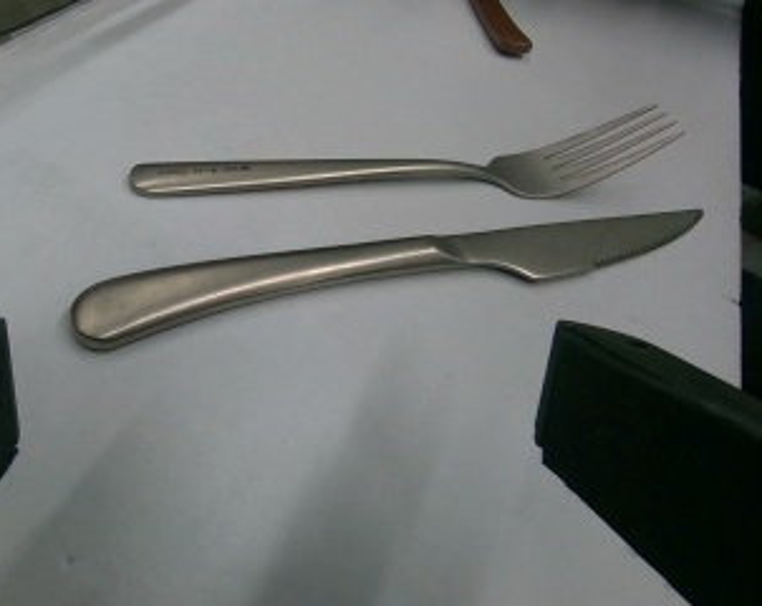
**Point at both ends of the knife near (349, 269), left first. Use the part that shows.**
(69, 303) and (704, 226)

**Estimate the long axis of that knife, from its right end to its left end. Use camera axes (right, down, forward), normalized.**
[-0.84, 0.13, -0.52]

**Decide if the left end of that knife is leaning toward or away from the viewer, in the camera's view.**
toward the viewer

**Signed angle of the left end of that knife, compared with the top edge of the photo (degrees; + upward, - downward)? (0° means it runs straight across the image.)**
-7

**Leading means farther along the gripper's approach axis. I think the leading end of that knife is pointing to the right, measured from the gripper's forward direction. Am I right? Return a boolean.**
true

